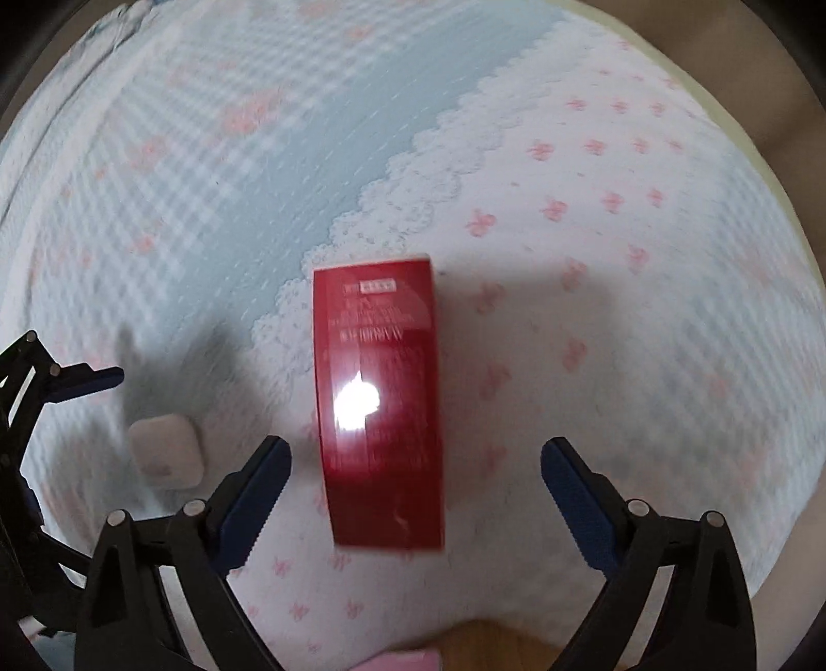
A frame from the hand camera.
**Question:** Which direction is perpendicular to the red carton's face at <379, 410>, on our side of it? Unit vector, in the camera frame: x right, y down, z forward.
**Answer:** [-0.04, -0.10, -0.99]

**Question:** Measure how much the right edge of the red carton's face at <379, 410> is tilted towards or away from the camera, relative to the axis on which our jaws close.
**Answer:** towards by 3°

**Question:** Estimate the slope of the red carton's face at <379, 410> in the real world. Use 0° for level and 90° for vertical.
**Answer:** 2°

